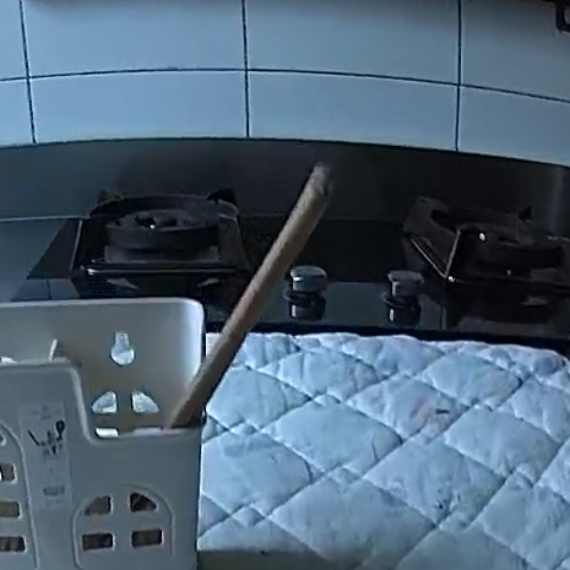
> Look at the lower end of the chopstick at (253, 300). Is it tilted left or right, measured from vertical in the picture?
Left.
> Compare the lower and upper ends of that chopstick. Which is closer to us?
Upper.
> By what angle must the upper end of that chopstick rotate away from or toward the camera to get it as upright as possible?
Turn it 21° away from the camera.
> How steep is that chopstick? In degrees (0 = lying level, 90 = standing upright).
59°.
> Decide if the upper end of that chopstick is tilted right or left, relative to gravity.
Right.
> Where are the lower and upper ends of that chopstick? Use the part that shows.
(173, 432) and (331, 169)
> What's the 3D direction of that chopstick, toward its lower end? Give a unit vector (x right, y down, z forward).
x=-0.44, y=0.70, z=0.56
